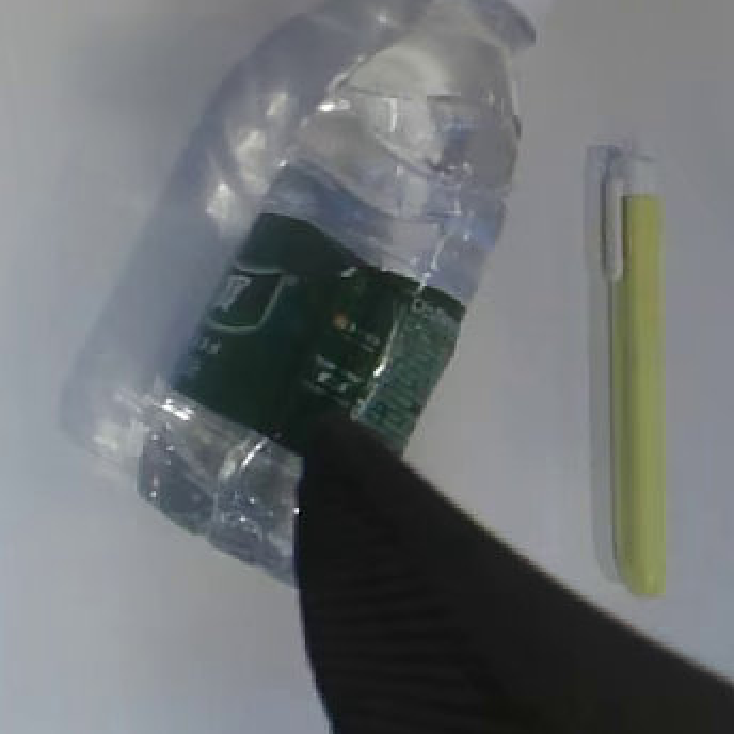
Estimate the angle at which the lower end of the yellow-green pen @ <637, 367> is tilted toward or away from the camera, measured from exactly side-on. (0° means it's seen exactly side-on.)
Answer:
away from the camera by 4°
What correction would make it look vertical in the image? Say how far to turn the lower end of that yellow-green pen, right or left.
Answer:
turn it left by 1°
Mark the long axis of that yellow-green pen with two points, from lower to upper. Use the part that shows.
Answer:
<641, 595> and <634, 149>
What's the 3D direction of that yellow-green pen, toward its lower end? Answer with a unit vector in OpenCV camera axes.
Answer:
x=-0.02, y=1.00, z=0.07
